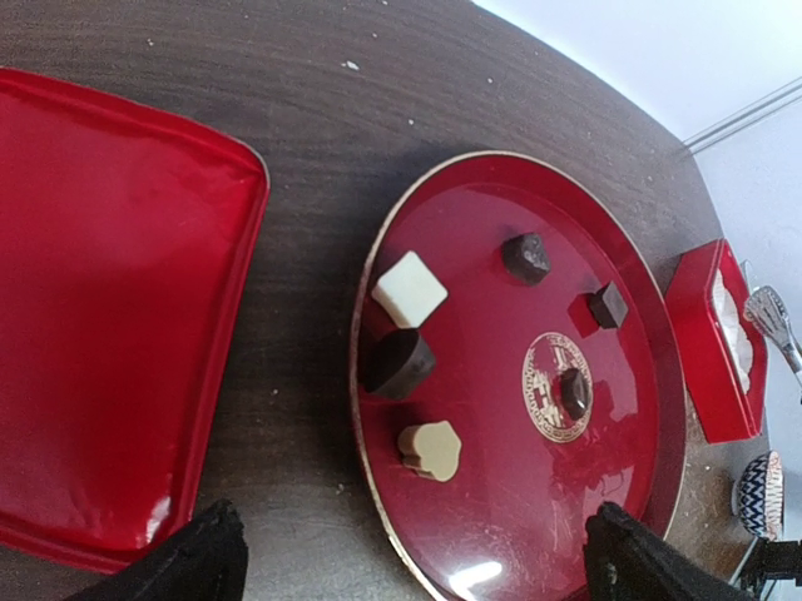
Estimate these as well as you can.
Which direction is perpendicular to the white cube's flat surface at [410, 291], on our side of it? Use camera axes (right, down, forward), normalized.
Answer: [0.49, -0.29, -0.82]
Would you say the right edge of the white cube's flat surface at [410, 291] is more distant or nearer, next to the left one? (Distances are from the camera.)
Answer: More distant
